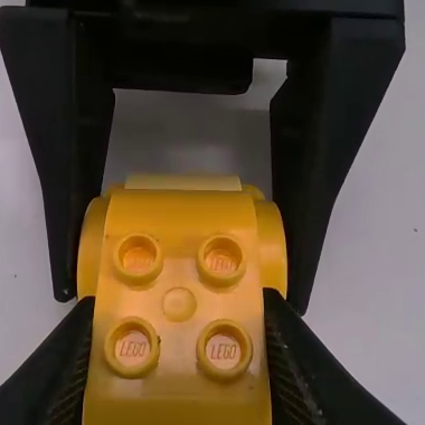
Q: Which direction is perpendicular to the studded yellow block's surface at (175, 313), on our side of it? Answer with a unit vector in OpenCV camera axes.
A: x=0.07, y=-0.47, z=-0.88
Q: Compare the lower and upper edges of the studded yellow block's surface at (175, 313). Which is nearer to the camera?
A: Lower
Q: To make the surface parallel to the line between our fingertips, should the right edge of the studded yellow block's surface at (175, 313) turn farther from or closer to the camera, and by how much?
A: 0 deg
